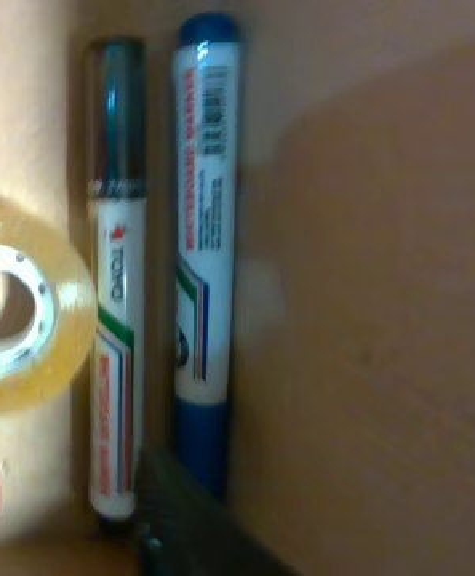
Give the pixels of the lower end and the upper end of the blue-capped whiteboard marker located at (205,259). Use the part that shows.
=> (202,494) and (205,13)
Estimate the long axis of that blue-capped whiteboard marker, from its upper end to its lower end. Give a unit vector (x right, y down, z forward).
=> [-0.02, 0.98, 0.18]
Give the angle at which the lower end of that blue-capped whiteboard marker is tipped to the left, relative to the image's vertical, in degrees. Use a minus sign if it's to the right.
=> 0
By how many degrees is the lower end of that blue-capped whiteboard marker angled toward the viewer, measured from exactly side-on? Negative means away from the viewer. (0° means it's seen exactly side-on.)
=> -9
